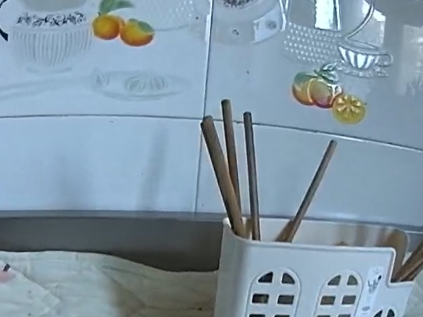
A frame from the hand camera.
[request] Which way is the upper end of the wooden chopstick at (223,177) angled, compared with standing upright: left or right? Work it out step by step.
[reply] Ends: upper (204,116); lower (241,237)
Axis, lower to upper (right, down, forward): [-0.28, -0.90, -0.32]
Up: [0.09, -0.98, -0.16]
Result: left
